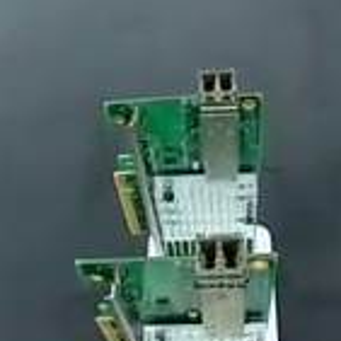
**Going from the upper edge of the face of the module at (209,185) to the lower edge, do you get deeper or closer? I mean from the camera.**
deeper

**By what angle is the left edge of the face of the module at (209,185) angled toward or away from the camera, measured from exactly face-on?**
away from the camera by 5 degrees

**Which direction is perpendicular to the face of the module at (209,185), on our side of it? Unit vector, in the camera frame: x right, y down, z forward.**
(-0.11, 0.72, -0.69)

